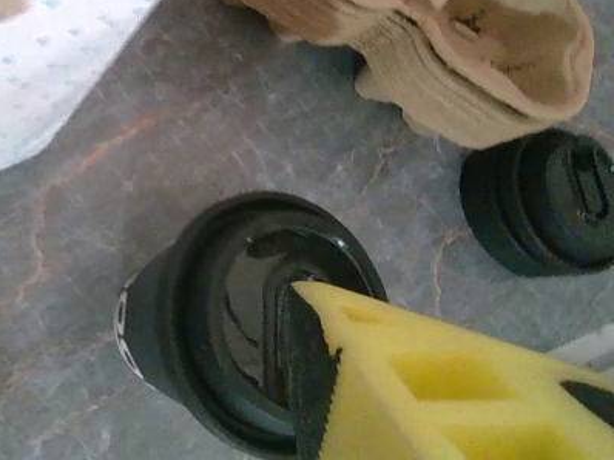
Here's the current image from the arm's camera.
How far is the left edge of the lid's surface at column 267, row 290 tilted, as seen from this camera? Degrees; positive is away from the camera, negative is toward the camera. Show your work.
Normal (right, down, forward): x=0.57, y=-0.20, z=-0.80
Result: -31
